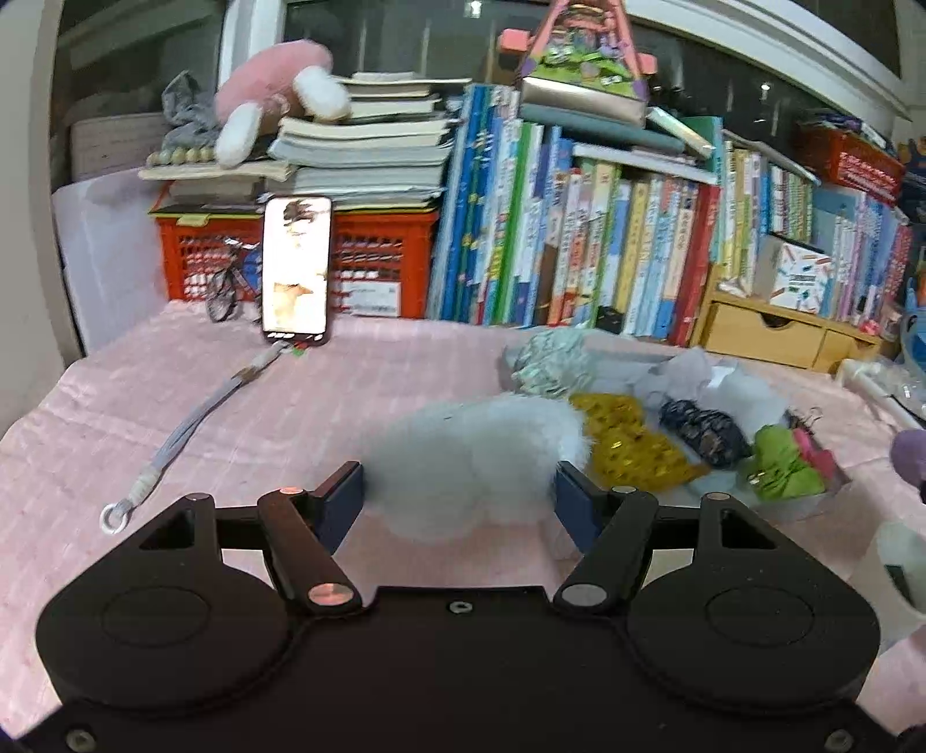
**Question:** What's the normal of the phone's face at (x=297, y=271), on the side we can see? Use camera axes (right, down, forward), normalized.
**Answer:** (0.06, 0.29, -0.95)

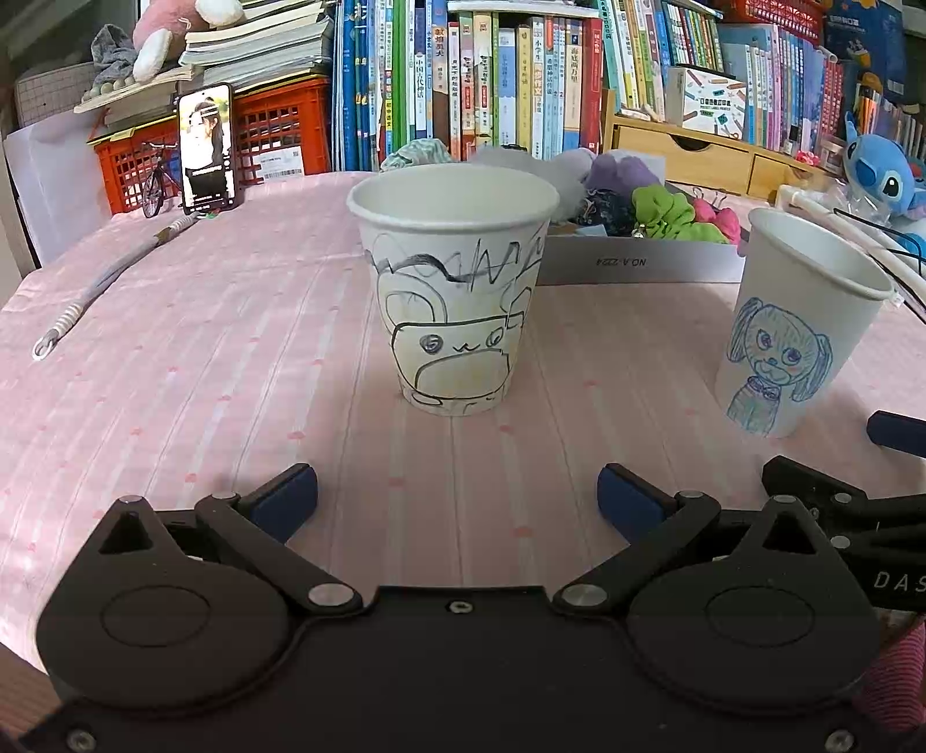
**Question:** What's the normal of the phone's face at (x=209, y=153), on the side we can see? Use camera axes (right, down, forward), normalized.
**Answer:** (0.13, 0.44, -0.89)

